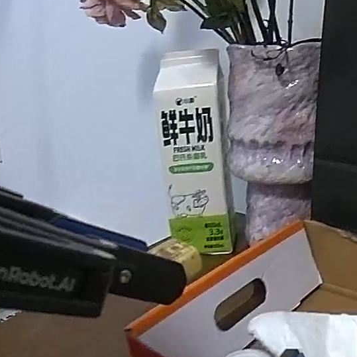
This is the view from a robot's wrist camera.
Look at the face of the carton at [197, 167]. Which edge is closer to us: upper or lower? the upper edge
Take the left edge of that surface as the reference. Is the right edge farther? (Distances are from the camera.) no
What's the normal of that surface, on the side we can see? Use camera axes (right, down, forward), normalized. x=-0.22, y=0.29, z=-0.93
